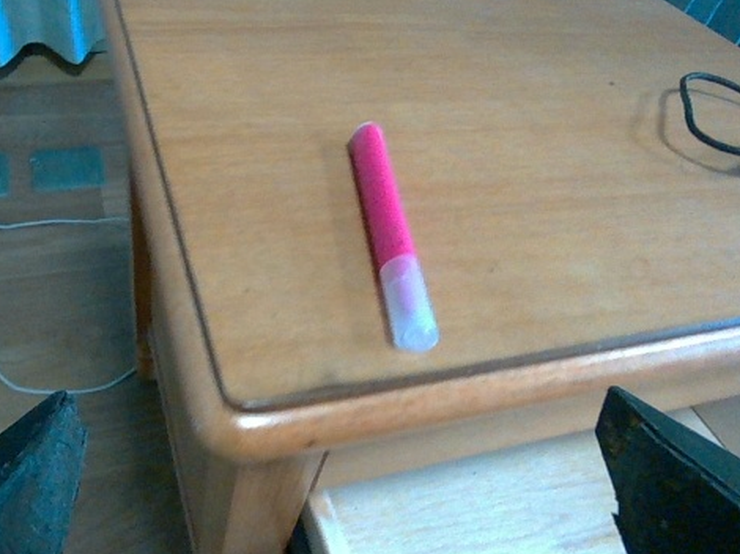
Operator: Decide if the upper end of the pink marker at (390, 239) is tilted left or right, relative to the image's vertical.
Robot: Left.
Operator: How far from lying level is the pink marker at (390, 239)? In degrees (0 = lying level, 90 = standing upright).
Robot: 1 degree.
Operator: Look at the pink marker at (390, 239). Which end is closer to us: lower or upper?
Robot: Lower.
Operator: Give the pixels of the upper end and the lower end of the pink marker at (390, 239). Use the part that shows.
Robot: (360, 124) and (419, 352)
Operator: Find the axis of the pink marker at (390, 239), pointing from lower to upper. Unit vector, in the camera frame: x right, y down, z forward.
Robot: (-0.15, -0.70, 0.70)
